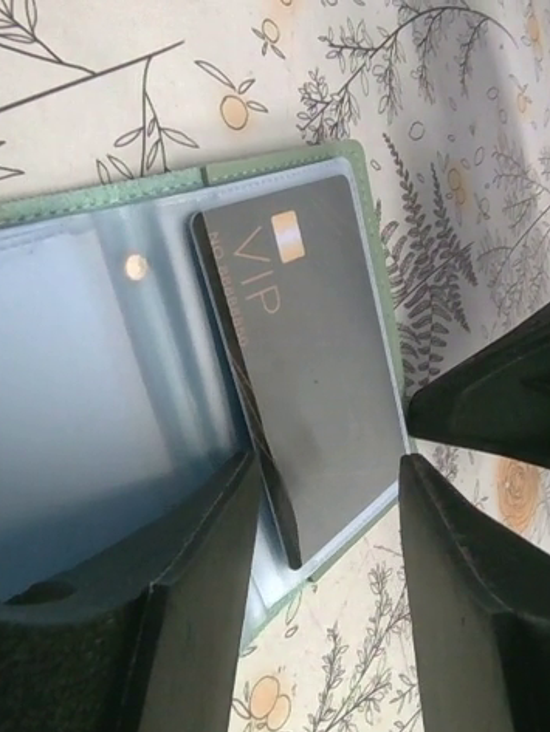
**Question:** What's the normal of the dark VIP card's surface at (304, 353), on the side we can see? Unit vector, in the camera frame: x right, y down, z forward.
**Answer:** (0.72, 0.01, -0.70)

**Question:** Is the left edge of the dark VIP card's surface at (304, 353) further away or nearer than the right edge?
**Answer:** nearer

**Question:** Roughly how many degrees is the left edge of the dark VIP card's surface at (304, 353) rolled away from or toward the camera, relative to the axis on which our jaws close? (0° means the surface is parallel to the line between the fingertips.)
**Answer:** 51° toward

